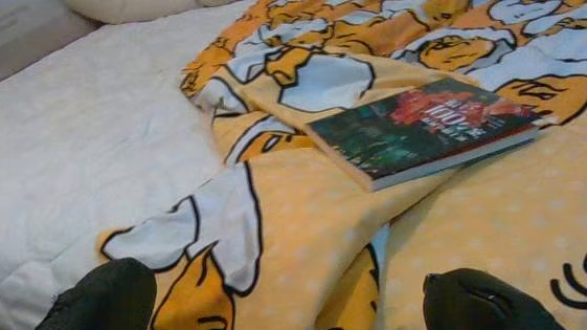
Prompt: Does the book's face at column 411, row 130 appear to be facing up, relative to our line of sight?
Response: Yes.

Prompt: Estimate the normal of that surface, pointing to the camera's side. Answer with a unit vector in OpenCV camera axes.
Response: (-0.11, -0.85, -0.52)

